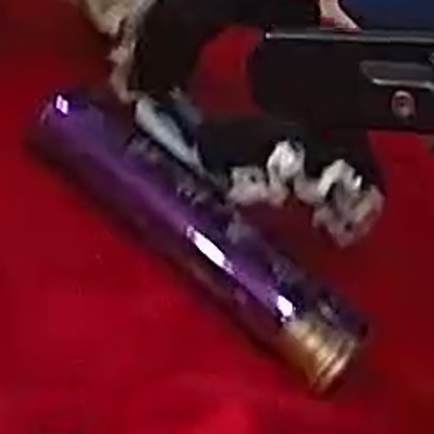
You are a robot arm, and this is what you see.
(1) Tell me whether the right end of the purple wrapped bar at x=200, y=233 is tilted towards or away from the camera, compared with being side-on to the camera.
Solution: Towards.
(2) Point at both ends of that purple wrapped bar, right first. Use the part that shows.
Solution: x=349, y=366 and x=46, y=103
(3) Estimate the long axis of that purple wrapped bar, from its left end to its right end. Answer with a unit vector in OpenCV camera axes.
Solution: x=0.77, y=0.61, z=-0.19
